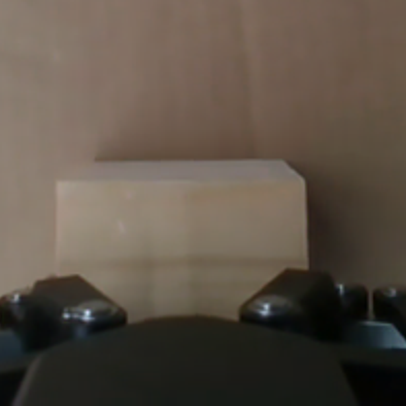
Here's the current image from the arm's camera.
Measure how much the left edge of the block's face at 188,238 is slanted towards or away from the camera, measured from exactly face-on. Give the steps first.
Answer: Normal (right, down, forward): [-0.04, -0.08, -1.00]
Result: 3° away
